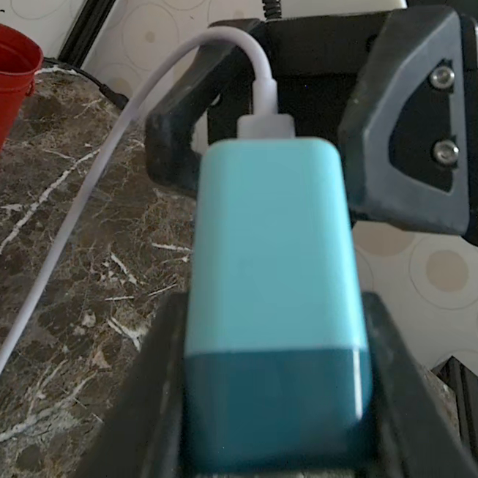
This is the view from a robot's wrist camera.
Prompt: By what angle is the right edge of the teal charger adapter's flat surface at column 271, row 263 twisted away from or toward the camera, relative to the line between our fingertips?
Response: 2 degrees away.

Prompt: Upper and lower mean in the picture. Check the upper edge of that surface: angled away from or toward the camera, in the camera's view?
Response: Away.

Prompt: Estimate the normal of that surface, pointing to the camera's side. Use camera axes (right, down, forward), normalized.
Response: [-0.03, -0.42, -0.91]

